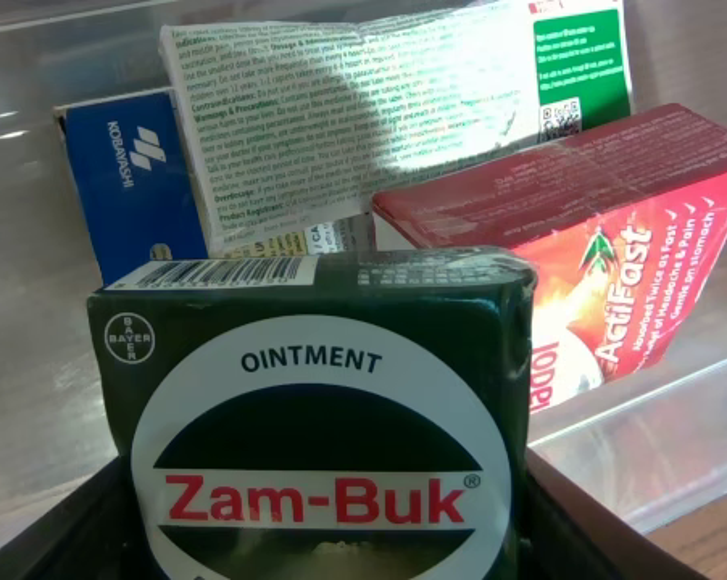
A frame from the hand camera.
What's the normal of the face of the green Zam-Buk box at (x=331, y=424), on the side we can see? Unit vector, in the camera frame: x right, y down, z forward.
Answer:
x=0.01, y=0.20, z=-0.98
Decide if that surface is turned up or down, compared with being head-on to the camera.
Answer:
Down
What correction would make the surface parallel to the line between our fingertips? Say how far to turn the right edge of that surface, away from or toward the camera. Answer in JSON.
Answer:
{"turn": "away", "degrees": 5}
